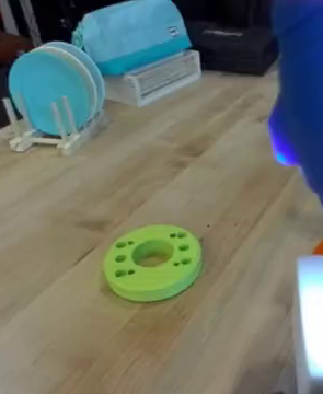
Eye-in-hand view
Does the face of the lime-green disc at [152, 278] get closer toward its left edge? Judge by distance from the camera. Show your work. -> Normal (right, down, forward): [-0.13, -0.80, -0.58]
Result: no
